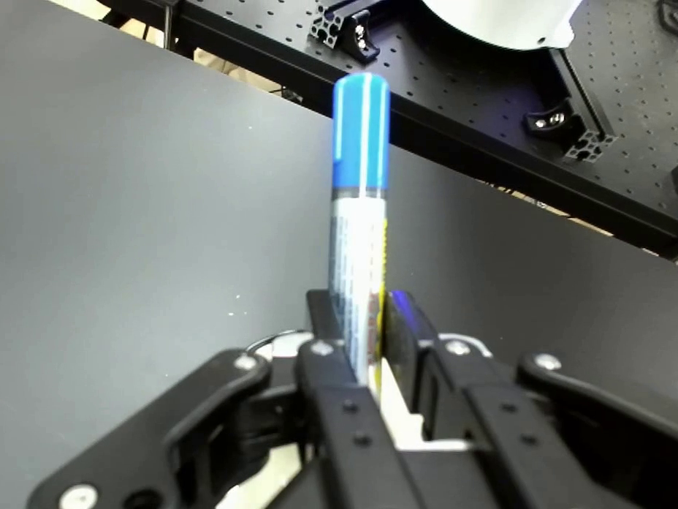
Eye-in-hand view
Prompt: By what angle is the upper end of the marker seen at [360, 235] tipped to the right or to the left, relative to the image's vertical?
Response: 0°

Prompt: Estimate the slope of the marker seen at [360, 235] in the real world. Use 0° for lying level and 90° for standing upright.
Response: 31°

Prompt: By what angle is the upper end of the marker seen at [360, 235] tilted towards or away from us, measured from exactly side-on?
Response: 9° away from us

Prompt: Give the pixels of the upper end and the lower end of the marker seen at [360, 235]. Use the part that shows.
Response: [359, 73] and [360, 391]

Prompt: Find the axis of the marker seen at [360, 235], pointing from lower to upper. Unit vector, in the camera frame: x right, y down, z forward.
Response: x=0.00, y=-0.99, z=0.10

